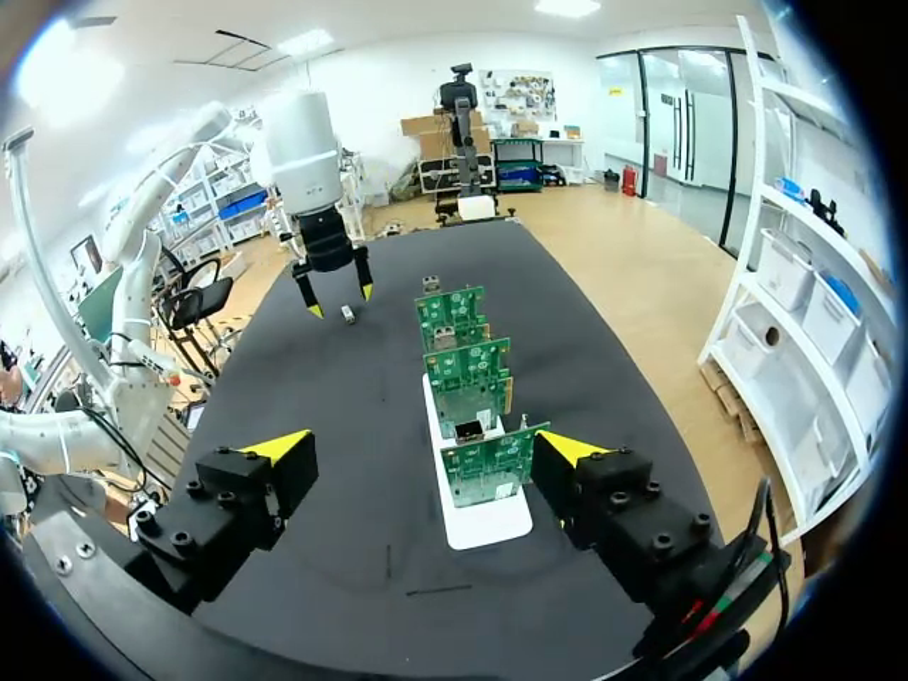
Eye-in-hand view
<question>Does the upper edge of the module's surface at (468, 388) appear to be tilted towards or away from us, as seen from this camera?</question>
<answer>towards</answer>
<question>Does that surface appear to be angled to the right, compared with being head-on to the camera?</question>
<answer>yes</answer>
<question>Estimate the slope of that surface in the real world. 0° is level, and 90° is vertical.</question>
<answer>89°</answer>
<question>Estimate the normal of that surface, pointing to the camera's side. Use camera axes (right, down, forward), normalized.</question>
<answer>[0.18, 0.64, -0.75]</answer>
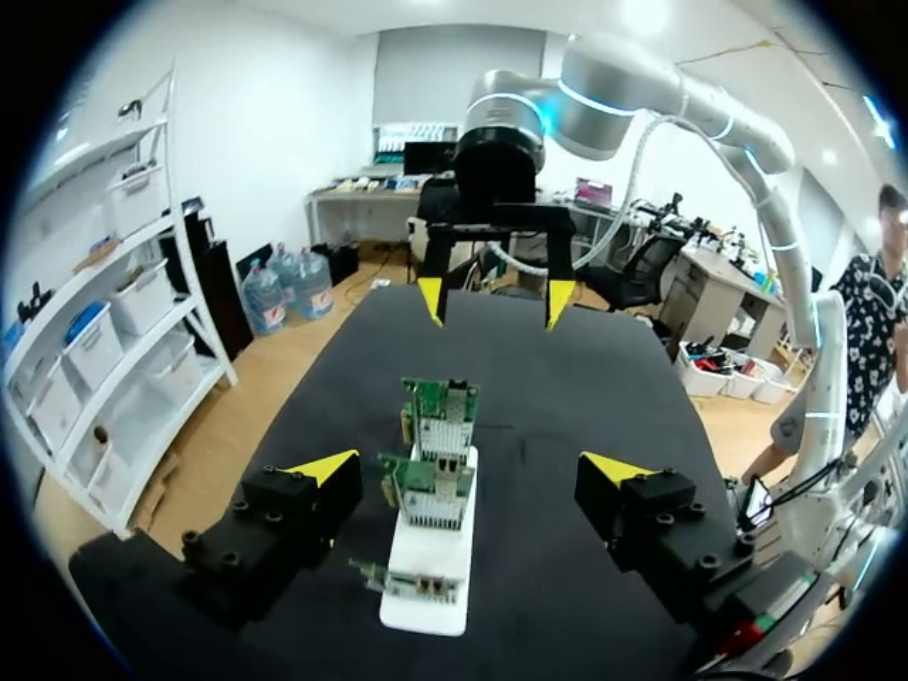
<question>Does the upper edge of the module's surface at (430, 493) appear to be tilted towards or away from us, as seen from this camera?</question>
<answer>towards</answer>
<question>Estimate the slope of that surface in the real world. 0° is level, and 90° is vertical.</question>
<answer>87°</answer>
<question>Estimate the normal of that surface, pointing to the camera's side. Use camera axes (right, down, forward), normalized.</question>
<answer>[-0.10, 0.55, -0.83]</answer>
